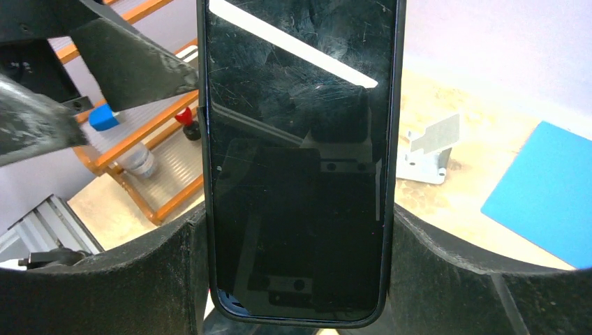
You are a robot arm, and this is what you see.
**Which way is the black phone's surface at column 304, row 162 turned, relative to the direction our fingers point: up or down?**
Up.

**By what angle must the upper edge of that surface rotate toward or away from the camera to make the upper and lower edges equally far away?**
Turn it away from the camera by 9°.

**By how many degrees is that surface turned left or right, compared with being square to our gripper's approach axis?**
Left by 4°.

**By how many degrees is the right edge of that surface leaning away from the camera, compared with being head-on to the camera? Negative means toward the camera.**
-3

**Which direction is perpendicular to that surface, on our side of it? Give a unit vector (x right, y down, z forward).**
x=-0.08, y=0.18, z=-0.98

